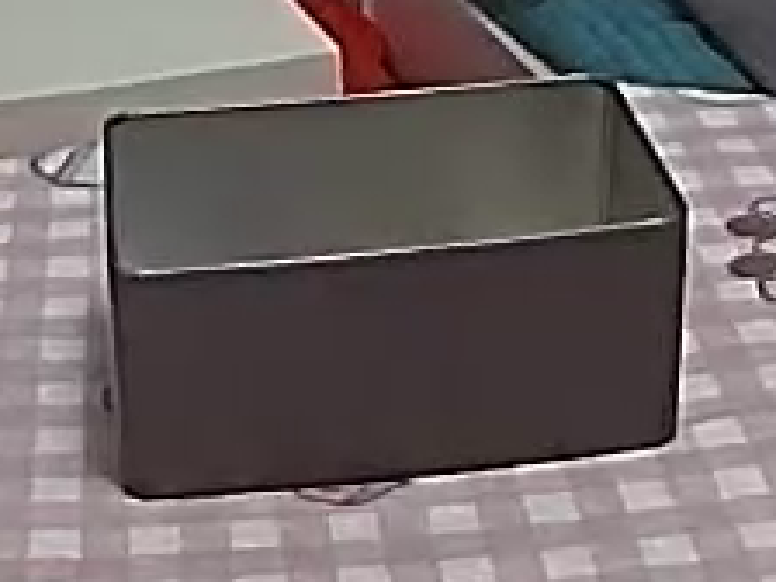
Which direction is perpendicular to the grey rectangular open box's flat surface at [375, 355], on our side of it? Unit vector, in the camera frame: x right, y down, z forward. [0.14, 0.48, -0.87]
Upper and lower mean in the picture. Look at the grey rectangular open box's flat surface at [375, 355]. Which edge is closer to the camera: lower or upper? upper
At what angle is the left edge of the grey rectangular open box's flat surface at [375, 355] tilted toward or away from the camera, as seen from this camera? toward by 9°
